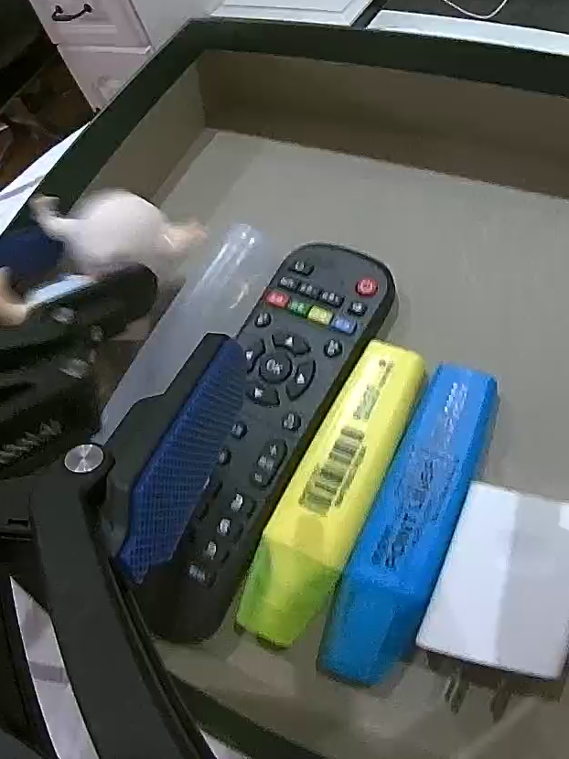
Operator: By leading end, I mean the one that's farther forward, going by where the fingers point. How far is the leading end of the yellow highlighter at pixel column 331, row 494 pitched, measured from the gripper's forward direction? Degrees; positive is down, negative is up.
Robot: -36
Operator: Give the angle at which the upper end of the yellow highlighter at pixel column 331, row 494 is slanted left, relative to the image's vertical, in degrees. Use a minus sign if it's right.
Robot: -25
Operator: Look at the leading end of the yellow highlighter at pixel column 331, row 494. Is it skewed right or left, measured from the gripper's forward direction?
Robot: right
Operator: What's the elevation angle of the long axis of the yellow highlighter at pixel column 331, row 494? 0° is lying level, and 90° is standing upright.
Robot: 2°
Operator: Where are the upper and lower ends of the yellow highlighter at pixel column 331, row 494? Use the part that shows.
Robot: column 399, row 345 and column 262, row 639
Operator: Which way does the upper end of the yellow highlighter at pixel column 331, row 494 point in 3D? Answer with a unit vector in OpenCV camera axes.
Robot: x=0.46, y=-0.86, z=0.23
